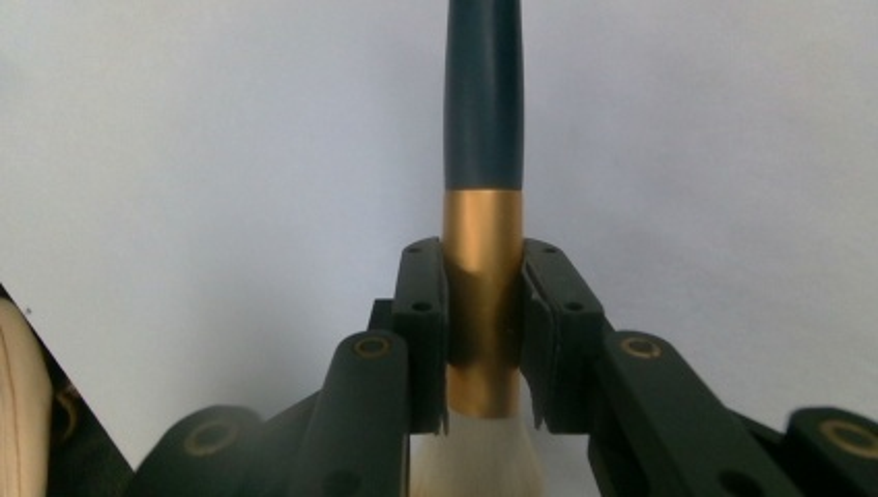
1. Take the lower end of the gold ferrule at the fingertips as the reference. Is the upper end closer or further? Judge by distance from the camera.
Closer
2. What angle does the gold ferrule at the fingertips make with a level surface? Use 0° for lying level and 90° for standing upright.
28 degrees
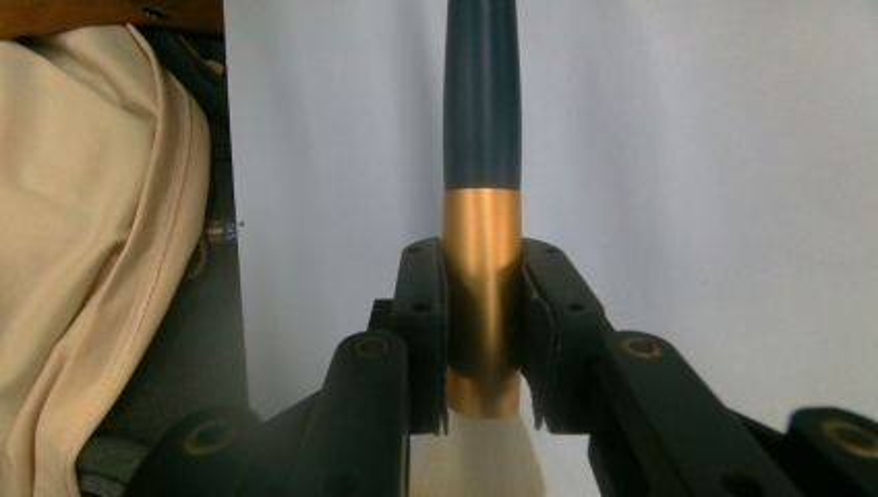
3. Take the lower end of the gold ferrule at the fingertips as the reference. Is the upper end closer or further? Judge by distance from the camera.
Closer
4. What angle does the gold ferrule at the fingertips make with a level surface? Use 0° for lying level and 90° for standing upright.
13 degrees
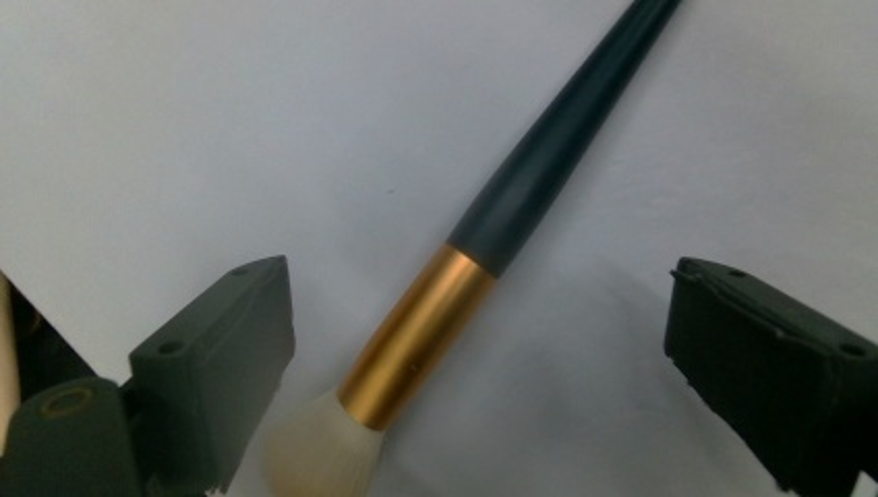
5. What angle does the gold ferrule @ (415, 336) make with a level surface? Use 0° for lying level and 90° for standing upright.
7 degrees
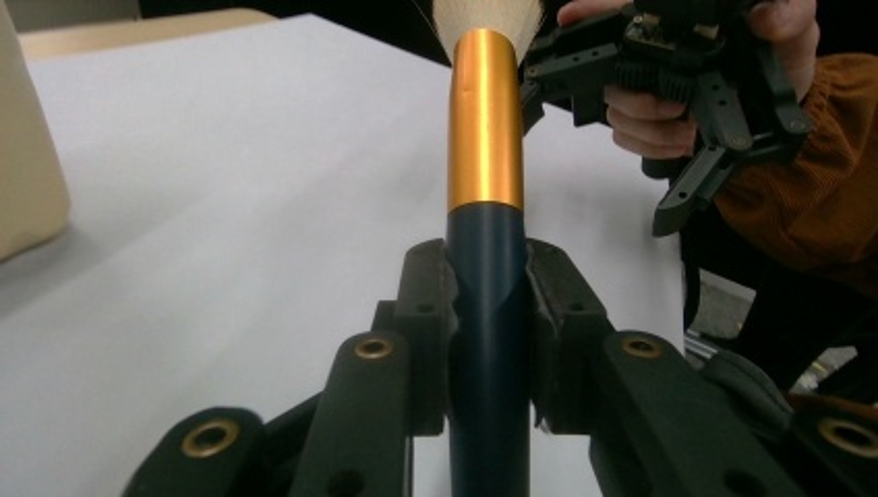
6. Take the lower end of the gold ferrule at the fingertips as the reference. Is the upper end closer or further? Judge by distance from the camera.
Further
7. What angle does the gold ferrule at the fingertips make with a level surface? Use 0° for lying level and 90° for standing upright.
31 degrees
